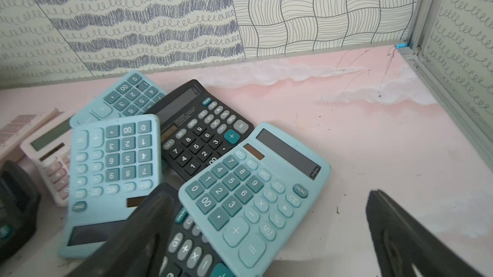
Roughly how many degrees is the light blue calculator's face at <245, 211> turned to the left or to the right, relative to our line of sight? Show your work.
Normal (right, down, forward): (-0.01, -0.72, -0.69)
Result: left by 1°
